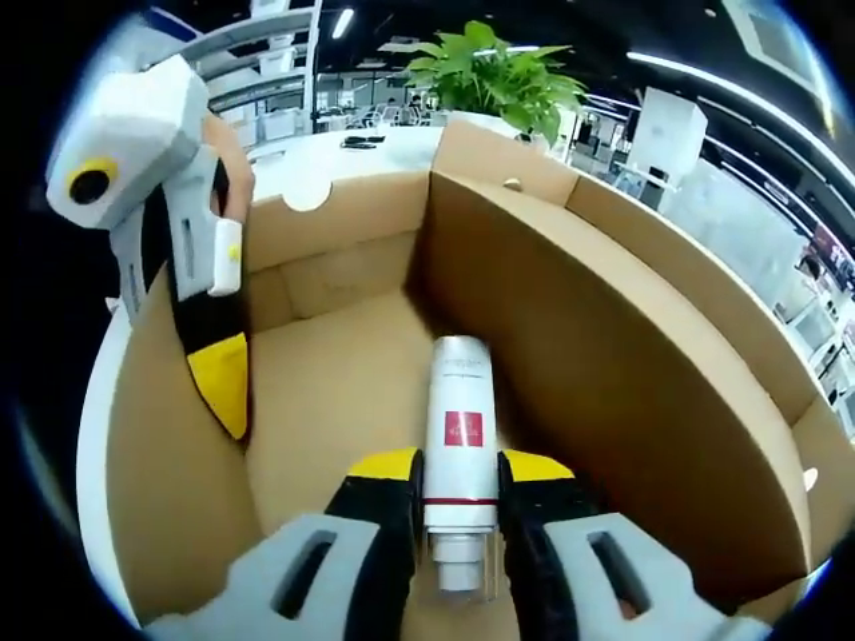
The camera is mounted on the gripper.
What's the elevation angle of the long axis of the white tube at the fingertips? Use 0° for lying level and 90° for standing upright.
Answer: 1°.
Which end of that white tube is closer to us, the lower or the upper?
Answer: The lower end.
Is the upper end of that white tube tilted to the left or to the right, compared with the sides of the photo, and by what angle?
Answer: To the right by 1°.
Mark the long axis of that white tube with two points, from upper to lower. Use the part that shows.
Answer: (460, 337) and (458, 592)
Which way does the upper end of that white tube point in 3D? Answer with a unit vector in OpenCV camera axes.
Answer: x=0.07, y=-0.71, z=0.70
